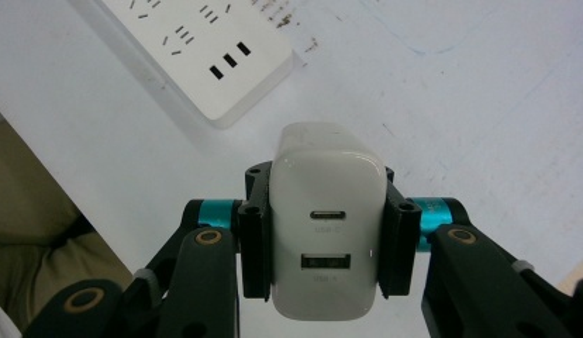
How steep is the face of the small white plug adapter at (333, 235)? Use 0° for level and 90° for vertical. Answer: 21 degrees.
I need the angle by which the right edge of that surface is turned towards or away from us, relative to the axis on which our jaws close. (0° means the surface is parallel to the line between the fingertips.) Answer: 0 degrees.
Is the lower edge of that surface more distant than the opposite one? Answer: Yes.
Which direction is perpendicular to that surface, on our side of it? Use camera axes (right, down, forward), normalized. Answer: [0.02, 0.27, -0.96]
